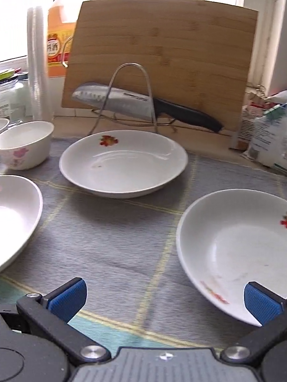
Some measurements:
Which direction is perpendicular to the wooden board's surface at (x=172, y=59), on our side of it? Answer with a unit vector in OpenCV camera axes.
(-0.26, 0.27, -0.93)
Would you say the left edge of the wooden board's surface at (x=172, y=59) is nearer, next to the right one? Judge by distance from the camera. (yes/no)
no
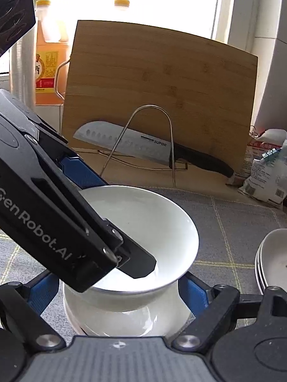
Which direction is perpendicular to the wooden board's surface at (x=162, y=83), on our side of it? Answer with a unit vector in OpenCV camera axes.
(0.08, 0.27, -0.96)
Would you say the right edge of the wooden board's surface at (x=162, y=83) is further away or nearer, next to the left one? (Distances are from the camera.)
further away
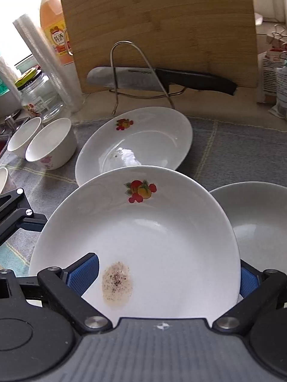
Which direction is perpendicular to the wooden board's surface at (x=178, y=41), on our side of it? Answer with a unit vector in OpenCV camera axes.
(-0.50, 0.59, -0.64)
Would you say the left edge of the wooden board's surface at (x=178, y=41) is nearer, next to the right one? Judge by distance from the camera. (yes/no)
no
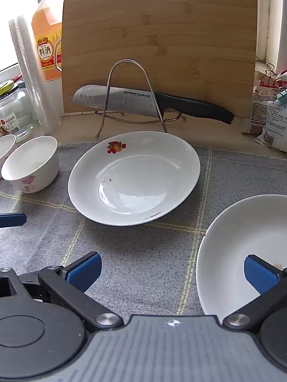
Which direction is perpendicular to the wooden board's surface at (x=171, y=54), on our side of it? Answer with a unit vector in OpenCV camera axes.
(-0.30, 0.47, -0.83)
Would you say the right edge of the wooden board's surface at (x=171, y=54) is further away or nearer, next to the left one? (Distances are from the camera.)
nearer
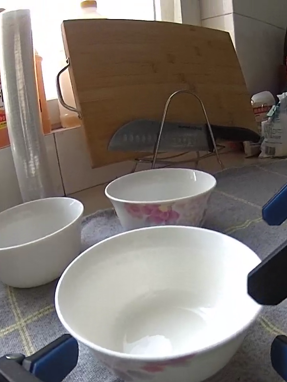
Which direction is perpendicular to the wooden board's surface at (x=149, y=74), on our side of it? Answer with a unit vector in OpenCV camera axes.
(0.47, -0.10, -0.88)
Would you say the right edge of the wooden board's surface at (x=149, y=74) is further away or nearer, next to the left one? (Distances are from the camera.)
further away
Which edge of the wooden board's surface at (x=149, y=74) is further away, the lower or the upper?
the upper edge
